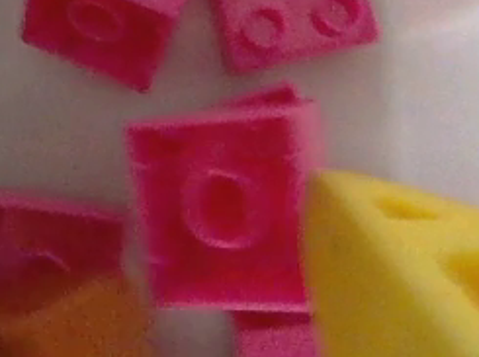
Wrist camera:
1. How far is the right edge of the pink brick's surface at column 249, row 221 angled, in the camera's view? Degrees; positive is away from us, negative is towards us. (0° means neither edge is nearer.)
-4
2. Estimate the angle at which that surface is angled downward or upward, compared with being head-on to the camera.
down by 15°
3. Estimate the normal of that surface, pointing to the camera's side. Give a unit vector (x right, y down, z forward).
(-0.08, 0.21, -0.97)
